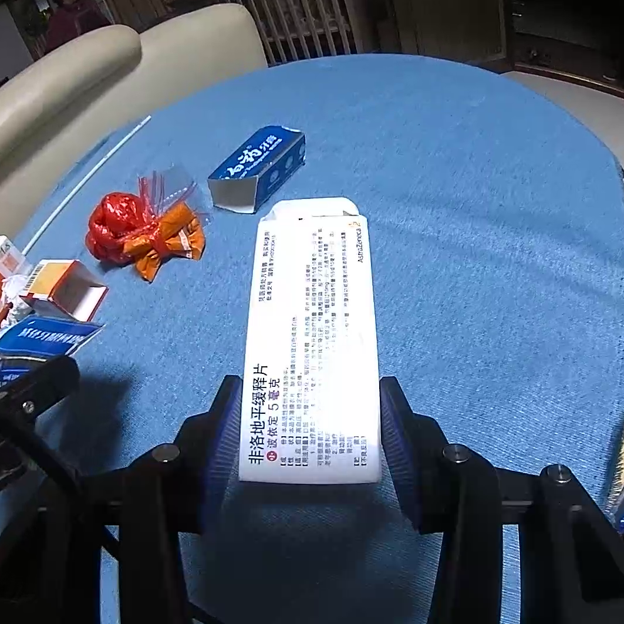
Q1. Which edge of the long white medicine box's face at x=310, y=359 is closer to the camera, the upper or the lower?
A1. the lower edge

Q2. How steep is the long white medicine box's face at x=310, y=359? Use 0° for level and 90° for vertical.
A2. 13°

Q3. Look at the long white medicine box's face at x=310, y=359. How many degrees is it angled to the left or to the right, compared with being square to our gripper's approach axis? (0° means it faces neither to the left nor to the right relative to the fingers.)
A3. to the left by 11°

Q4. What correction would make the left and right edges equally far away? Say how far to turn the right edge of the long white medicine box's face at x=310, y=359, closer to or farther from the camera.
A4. turn it farther from the camera by 7°

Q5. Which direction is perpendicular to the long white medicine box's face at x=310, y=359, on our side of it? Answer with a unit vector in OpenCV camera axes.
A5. (-0.11, -0.42, -0.90)

